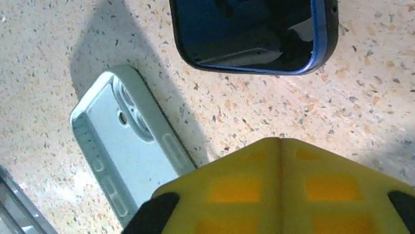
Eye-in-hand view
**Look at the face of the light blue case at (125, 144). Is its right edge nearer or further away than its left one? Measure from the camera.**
nearer

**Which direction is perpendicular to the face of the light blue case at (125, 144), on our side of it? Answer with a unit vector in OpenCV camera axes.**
x=-0.65, y=0.37, z=-0.66

